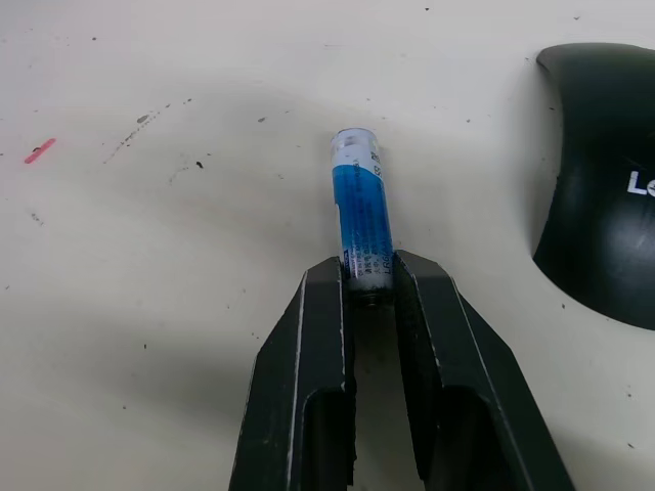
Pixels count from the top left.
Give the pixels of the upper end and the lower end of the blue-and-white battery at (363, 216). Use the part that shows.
(354, 128) and (371, 303)
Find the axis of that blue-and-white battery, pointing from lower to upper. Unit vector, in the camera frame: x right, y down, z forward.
[-0.03, -0.86, 0.52]
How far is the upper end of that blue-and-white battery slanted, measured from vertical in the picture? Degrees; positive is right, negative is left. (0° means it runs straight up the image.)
-6
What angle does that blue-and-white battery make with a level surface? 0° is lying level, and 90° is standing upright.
1 degree
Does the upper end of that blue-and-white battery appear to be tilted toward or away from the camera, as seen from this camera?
away from the camera
